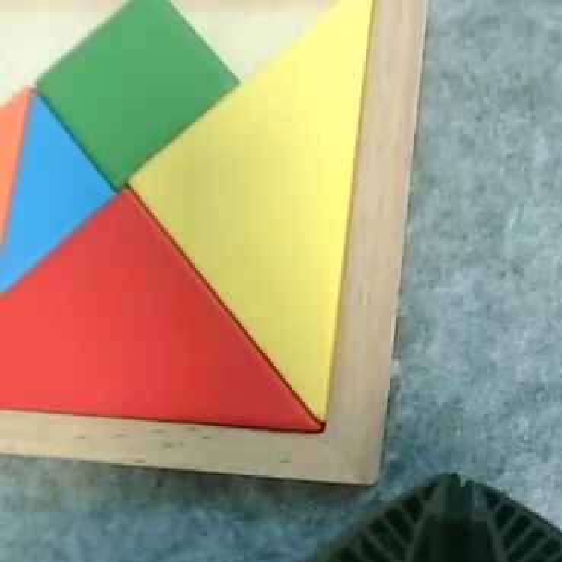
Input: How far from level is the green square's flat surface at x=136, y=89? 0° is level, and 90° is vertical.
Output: 1 degree
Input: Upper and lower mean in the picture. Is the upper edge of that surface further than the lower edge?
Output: yes
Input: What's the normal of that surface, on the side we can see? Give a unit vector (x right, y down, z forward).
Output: (-0.37, -0.28, -0.89)
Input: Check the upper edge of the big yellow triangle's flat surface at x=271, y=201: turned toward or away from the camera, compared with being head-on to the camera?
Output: away
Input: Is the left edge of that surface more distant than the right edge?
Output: yes
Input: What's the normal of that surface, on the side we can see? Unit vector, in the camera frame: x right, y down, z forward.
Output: (-0.37, -0.27, -0.89)
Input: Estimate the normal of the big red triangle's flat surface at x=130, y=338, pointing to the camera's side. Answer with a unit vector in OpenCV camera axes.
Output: (-0.40, -0.25, -0.88)
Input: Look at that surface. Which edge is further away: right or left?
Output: left
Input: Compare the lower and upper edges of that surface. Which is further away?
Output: upper
